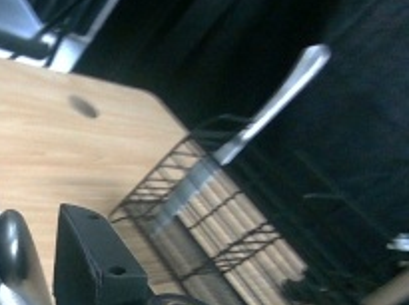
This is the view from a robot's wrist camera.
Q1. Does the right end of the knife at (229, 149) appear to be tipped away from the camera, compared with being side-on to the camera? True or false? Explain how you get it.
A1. Ends: right (331, 50); left (147, 228)
Axis, left to right (right, down, forward): x=0.65, y=-0.69, z=0.32
Result: true

